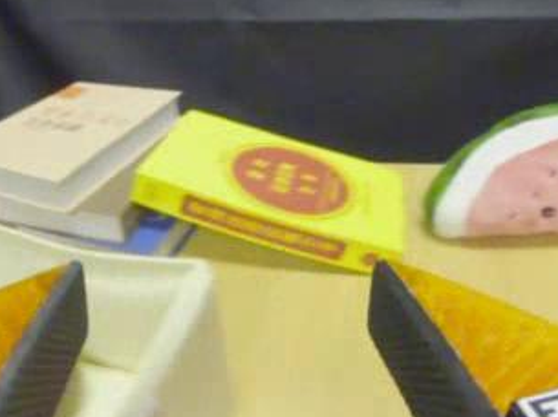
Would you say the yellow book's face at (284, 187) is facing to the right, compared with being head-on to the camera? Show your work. Normal (right, down, forward): x=0.27, y=-0.74, z=-0.62
Result: yes
